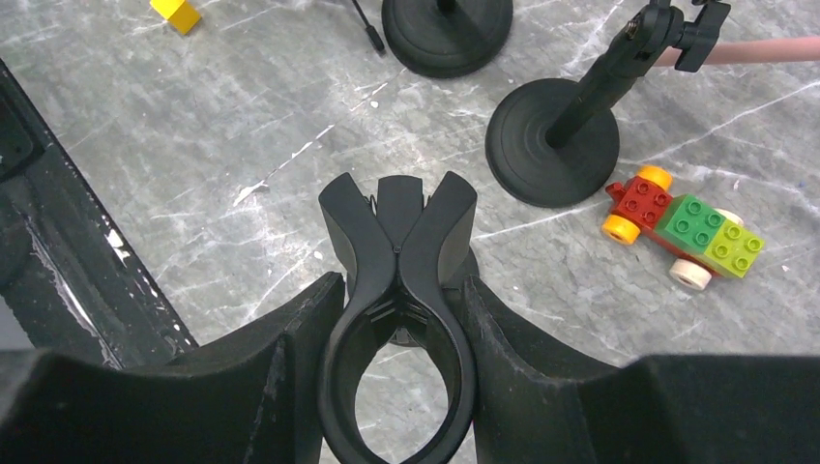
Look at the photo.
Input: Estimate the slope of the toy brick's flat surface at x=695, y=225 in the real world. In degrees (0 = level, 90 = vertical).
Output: 2°
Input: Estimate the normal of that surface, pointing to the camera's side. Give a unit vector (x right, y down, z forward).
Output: (-0.13, -0.09, -0.99)
